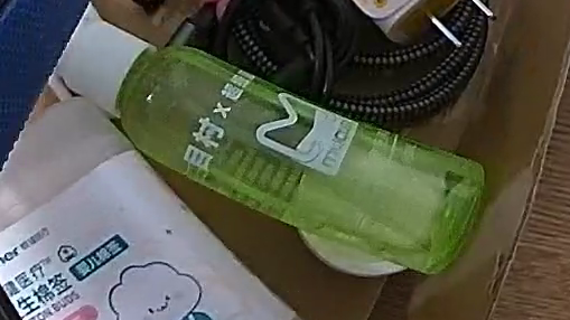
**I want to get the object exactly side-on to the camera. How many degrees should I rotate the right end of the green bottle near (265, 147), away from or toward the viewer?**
Turn it 7 deg away from the viewer

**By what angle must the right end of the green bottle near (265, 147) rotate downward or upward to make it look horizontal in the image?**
Turn it 26 deg up

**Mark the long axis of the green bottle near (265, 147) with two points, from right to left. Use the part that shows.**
(471, 231) and (72, 36)

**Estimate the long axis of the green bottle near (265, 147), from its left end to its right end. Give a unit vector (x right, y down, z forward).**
(0.89, 0.45, -0.08)

